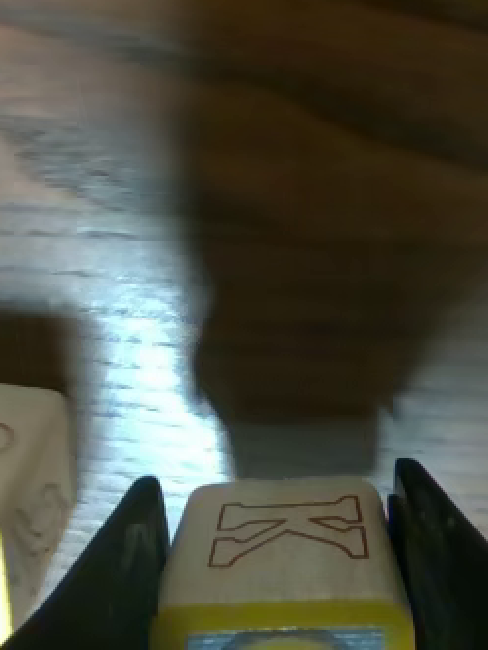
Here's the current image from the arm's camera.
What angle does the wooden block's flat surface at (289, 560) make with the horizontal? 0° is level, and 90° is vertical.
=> 87 degrees
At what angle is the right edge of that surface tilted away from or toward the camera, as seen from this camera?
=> 3 degrees toward the camera
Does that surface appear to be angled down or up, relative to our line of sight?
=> up
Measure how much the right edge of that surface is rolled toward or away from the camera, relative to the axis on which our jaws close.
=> 3 degrees toward the camera
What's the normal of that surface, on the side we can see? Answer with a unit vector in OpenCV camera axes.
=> [-0.06, -0.92, -0.40]
